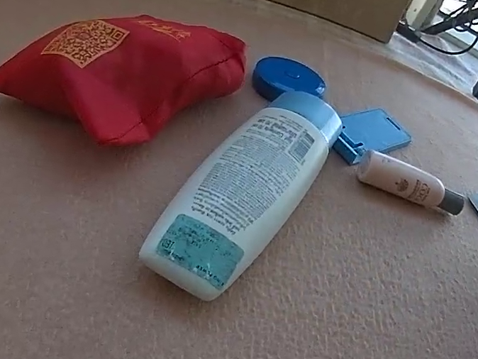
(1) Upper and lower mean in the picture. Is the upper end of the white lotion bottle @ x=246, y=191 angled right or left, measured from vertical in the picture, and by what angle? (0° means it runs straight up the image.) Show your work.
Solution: Ends: upper x=324, y=100; lower x=171, y=285
Result: 40° right
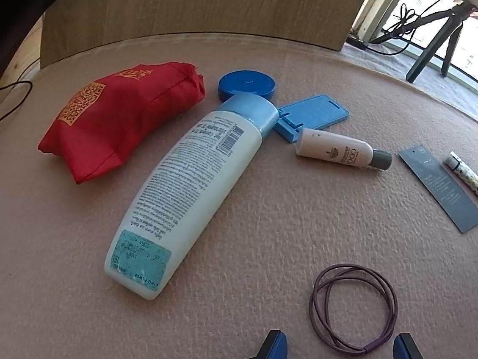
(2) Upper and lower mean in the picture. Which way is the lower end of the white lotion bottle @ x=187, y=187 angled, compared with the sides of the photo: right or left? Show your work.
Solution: Ends: lower x=129, y=290; upper x=265, y=97
Result: Left
